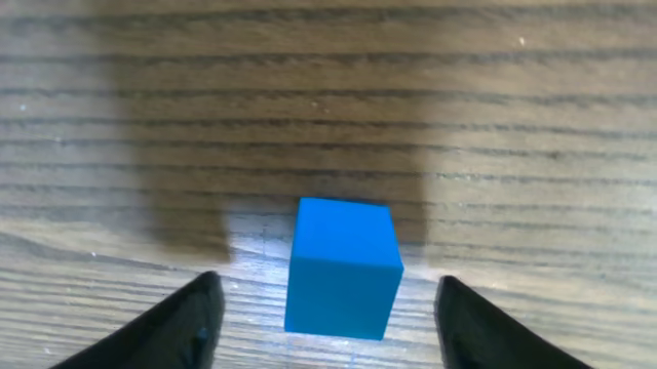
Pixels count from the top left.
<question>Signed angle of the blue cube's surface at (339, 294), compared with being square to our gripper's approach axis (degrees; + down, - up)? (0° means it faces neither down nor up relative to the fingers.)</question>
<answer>-5</answer>
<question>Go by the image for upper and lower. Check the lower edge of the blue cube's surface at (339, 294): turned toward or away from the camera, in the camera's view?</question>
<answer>Away from the camera</answer>
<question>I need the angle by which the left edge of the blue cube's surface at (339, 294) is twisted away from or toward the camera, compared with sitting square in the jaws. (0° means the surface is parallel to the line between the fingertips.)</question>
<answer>Toward the camera by 2°</answer>
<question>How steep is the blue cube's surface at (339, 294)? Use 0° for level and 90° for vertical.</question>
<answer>4°</answer>
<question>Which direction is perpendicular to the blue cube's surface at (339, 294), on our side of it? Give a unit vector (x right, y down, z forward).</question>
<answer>[0.02, 0.38, -0.92]</answer>
